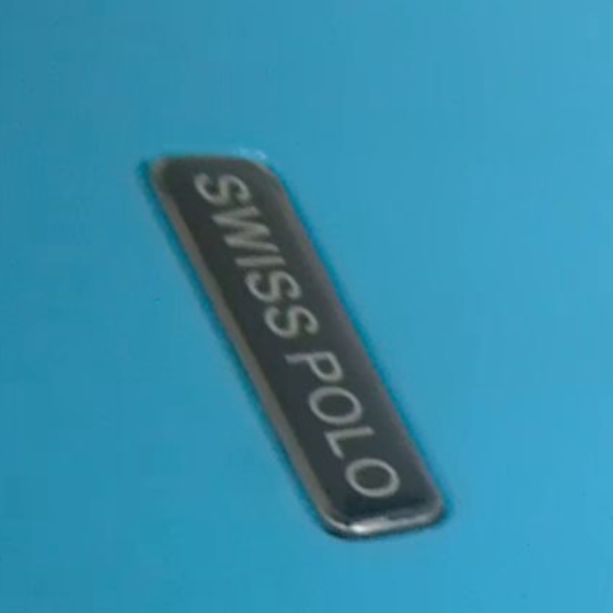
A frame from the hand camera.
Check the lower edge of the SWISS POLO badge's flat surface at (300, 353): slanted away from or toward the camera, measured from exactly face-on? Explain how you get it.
Normal (right, down, forward): [-0.01, -0.72, -0.70]
Result: toward
